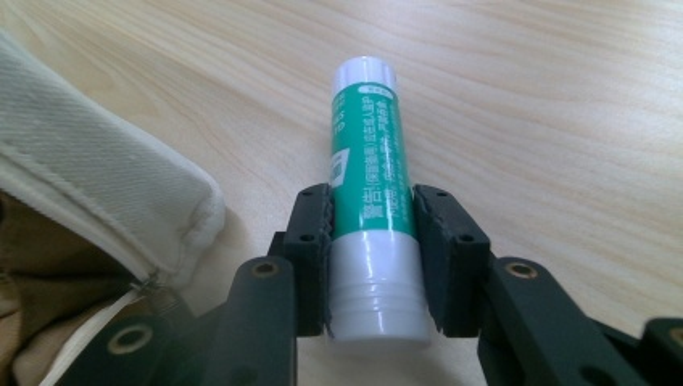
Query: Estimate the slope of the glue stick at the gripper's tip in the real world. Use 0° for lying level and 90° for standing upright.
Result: 0 degrees
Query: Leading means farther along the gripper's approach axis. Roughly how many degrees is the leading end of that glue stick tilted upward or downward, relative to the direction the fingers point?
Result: Up by 41 degrees
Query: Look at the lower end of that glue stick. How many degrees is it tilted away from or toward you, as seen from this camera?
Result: Toward by 35 degrees
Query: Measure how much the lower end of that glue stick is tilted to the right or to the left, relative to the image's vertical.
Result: Right by 3 degrees
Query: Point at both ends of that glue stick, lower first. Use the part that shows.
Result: (379, 352) and (365, 56)
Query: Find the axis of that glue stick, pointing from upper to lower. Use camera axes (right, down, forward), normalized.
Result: [0.00, 0.86, -0.51]
